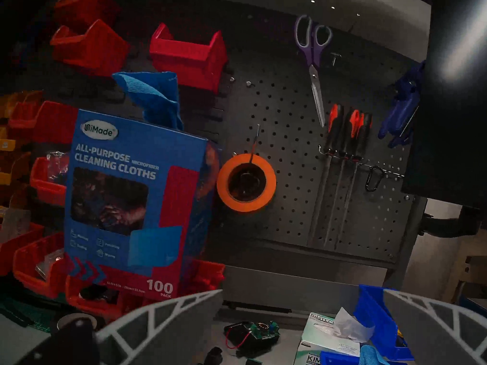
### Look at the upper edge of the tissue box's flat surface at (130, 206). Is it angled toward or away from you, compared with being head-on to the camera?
Toward me

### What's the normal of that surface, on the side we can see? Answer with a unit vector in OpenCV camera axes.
x=-0.05, y=0.07, z=-1.00

